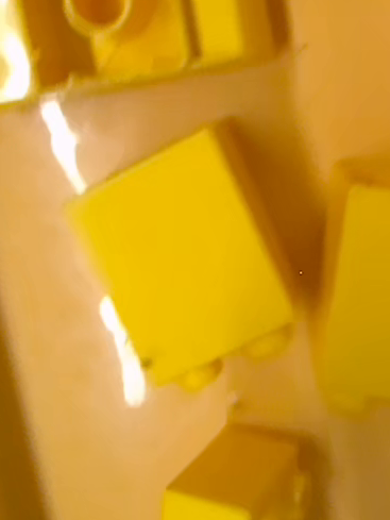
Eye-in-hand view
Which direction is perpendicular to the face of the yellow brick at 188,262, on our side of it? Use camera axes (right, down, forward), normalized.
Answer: x=-0.16, y=0.24, z=-0.96
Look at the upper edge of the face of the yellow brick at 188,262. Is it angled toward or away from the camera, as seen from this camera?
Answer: toward
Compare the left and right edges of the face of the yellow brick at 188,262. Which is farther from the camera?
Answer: left
